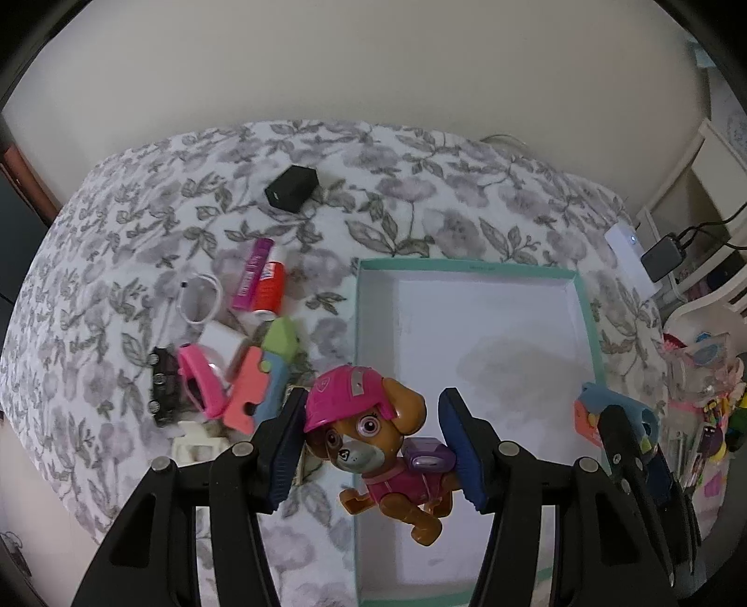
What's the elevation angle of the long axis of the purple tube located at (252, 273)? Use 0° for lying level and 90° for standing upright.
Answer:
0 degrees.
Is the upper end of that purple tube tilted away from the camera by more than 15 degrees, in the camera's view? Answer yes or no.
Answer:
Yes.
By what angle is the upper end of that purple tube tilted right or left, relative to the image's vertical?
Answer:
Right by 20 degrees.
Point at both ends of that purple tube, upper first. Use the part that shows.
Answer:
(266, 237) and (239, 310)
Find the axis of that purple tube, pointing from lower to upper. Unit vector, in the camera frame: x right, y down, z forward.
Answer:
[0.14, -0.90, 0.42]
